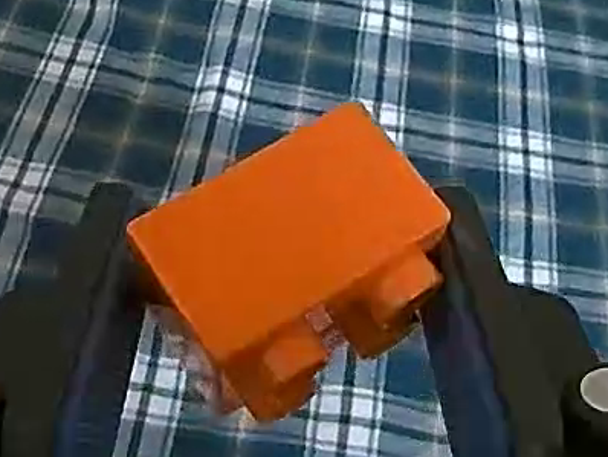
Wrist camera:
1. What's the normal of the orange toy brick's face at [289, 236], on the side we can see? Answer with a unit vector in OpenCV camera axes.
[-0.01, -0.50, -0.86]
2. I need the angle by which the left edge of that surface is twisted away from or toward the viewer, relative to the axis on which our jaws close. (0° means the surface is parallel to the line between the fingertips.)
Away by 3 degrees
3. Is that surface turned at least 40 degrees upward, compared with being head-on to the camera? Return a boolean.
False
